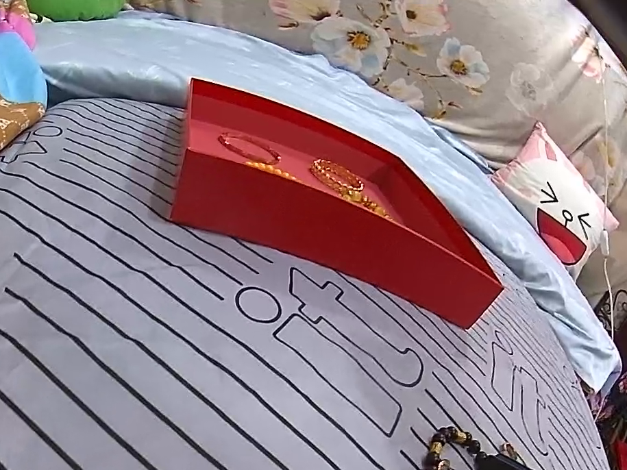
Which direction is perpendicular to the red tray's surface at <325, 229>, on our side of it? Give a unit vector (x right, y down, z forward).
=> [0.17, 0.56, -0.81]
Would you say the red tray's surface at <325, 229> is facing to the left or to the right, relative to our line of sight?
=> Right
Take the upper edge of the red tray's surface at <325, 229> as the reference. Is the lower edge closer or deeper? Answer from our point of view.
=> Deeper
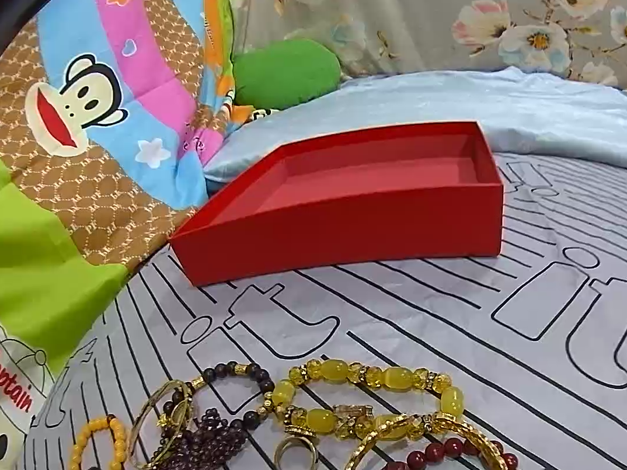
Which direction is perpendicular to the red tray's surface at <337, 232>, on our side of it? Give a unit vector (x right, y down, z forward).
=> [-0.29, 0.52, -0.80]
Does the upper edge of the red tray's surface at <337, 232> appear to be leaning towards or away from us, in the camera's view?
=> Towards
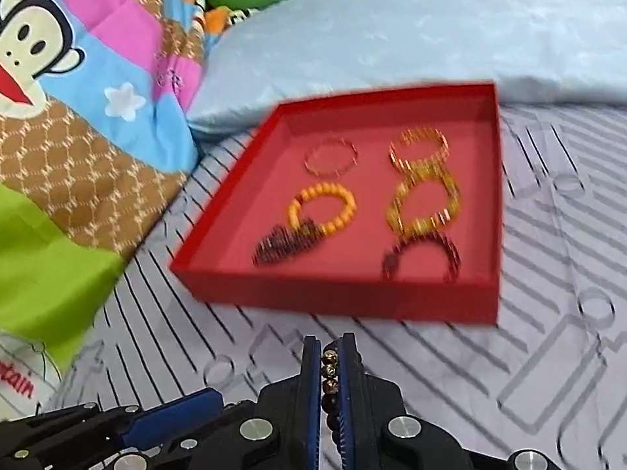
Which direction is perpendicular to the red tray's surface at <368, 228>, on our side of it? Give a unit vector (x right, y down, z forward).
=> [-0.33, -0.67, -0.67]
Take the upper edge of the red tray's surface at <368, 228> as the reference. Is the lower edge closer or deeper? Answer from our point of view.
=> Closer
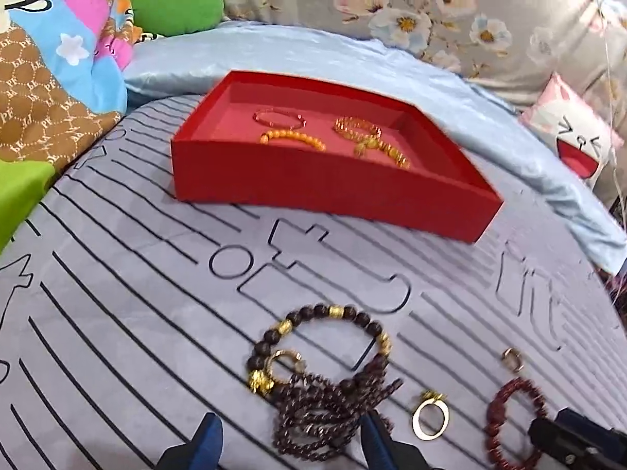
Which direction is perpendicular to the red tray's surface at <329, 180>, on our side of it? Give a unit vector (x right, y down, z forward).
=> [0.05, 0.67, -0.74]
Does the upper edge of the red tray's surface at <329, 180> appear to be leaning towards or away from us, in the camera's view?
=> Towards
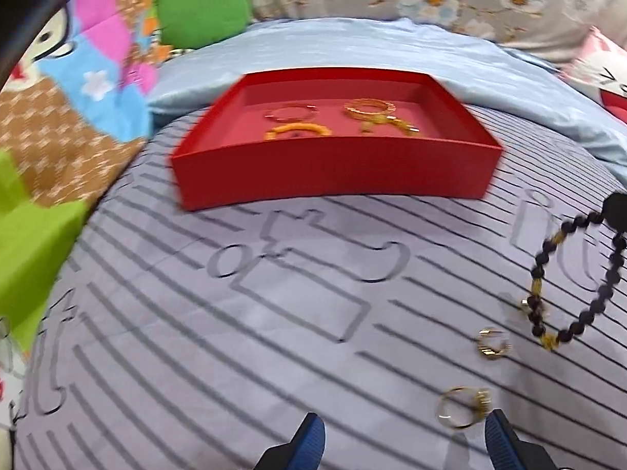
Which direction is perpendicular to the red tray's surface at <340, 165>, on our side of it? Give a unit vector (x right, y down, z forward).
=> [0.02, 0.69, -0.72]
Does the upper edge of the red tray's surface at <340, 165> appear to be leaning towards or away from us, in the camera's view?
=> Towards
